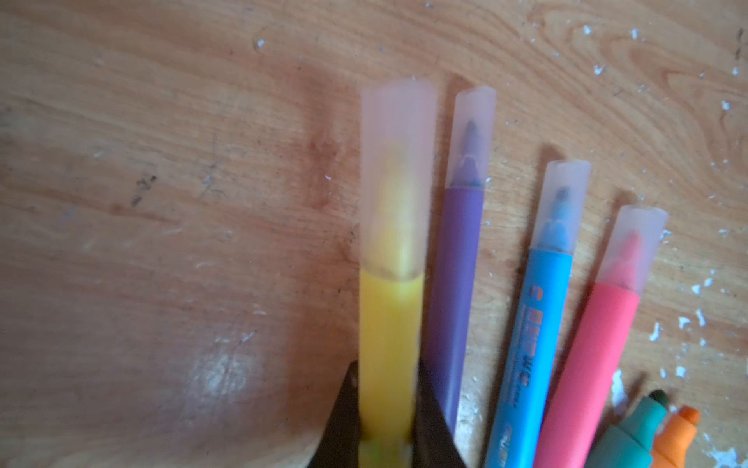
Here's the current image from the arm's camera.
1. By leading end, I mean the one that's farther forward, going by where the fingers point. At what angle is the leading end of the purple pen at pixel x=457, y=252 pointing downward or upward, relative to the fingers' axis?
60° up
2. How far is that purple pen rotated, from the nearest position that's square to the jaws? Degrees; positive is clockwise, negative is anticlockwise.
11
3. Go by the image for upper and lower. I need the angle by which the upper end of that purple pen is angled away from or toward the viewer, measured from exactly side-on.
1° away
